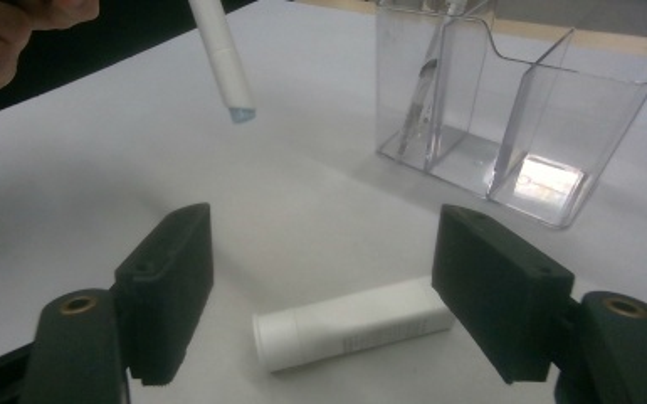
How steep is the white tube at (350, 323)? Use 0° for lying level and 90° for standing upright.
4°

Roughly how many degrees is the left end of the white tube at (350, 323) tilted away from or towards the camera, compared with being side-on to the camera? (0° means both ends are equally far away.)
12° towards

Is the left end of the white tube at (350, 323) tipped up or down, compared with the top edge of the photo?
down

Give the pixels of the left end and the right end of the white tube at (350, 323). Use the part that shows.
(256, 345) and (448, 300)

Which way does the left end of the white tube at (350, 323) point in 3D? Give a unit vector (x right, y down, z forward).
[-0.96, 0.19, -0.20]

